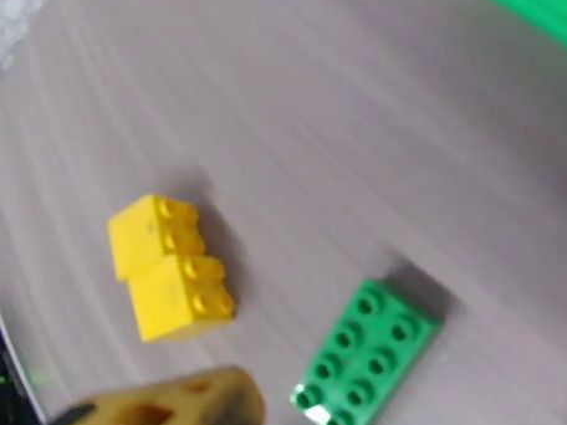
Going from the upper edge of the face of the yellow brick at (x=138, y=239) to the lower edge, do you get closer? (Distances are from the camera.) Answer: Yes
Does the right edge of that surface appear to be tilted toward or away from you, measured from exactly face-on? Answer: Toward me
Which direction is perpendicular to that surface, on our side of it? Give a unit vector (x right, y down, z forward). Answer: [-0.53, -0.14, -0.84]
